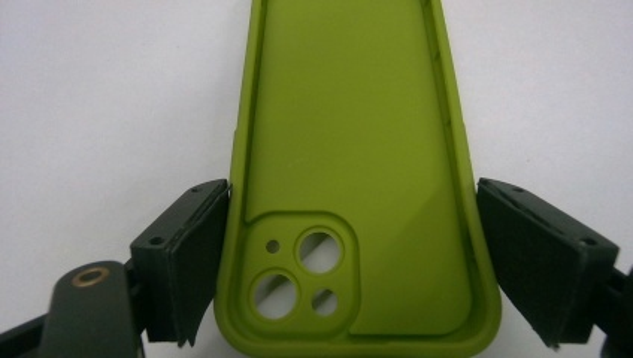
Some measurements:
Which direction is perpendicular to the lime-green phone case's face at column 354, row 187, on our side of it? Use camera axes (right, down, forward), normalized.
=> (-0.02, -0.39, -0.92)
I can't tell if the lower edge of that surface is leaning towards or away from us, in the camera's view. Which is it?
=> Towards.
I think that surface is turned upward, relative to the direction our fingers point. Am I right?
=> Yes.
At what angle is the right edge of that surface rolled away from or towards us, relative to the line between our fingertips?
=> 1 degree towards.
